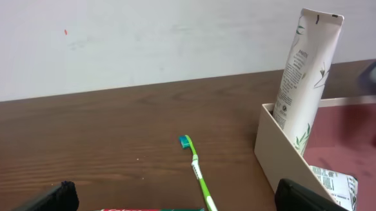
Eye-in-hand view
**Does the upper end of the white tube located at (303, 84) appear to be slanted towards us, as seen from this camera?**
Yes

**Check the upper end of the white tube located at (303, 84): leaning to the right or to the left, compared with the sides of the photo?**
Right

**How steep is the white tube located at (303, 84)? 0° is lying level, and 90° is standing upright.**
78°

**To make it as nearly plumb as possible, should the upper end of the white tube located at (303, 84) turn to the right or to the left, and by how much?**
Turn it 1° right

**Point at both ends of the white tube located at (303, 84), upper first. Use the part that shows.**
(322, 7) and (286, 151)

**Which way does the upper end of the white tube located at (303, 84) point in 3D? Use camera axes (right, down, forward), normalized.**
(0.04, -0.95, -0.32)

